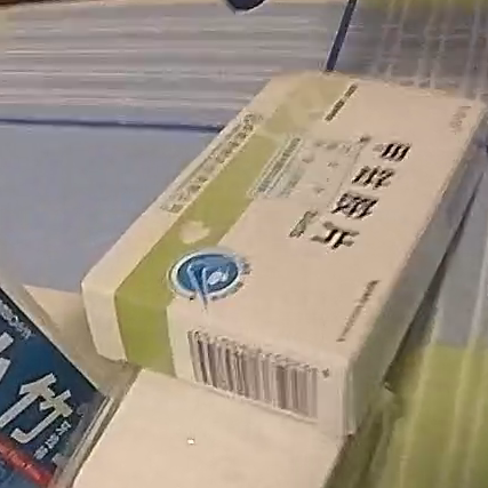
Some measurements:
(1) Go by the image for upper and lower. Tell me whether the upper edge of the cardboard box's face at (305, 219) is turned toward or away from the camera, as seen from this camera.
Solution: away
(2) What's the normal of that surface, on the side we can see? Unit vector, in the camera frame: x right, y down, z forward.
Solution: x=-0.07, y=-0.79, z=-0.61
